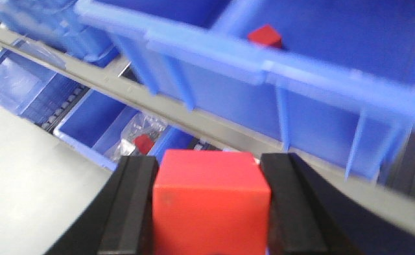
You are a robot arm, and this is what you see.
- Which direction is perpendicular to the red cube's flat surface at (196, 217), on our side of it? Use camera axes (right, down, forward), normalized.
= x=0.11, y=0.38, z=-0.92
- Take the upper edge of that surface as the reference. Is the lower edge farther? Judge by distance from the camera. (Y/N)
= Y
